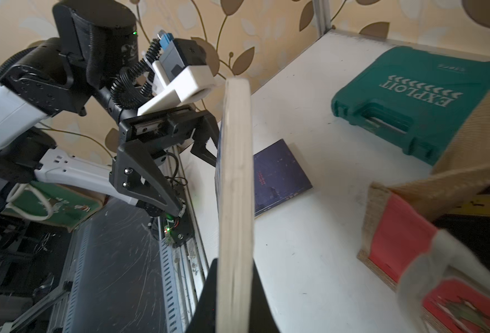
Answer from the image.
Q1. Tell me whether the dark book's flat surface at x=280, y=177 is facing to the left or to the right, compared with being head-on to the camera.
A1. left

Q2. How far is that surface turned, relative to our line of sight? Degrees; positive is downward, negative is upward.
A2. -31

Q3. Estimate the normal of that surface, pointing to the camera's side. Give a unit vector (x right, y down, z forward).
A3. [-0.41, -0.54, -0.73]

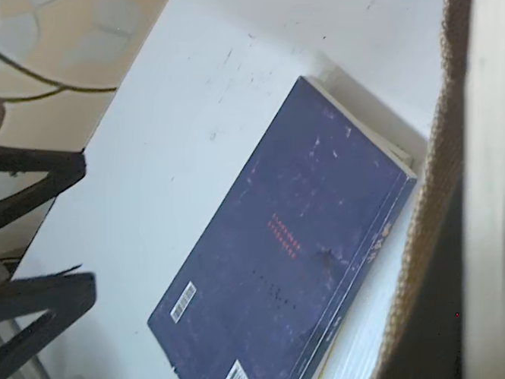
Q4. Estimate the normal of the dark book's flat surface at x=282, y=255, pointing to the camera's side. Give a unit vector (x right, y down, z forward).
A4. [-0.73, -0.11, -0.68]

